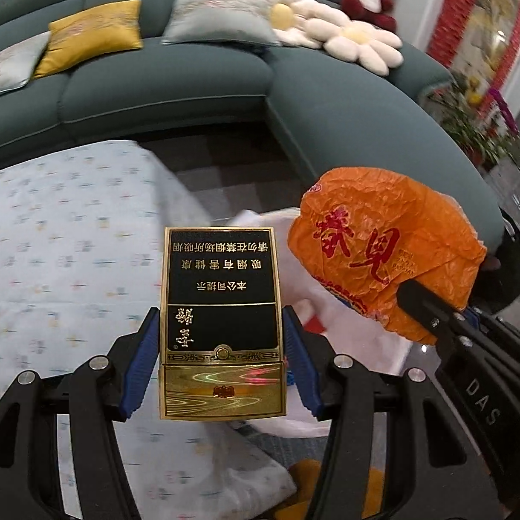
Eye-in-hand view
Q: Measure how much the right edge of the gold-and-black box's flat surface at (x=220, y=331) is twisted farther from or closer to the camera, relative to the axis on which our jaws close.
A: 0°.
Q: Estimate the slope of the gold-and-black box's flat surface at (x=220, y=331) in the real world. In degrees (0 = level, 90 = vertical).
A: 9°.
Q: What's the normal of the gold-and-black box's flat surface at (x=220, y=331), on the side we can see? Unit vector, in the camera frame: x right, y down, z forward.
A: x=0.16, y=-0.35, z=-0.92
